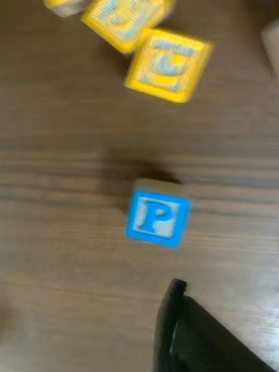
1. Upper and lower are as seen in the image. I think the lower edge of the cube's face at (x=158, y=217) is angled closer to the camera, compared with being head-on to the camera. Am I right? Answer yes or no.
No.
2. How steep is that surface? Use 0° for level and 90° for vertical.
2 degrees.
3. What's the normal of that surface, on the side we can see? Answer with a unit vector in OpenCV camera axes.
x=-0.03, y=0.22, z=-0.97
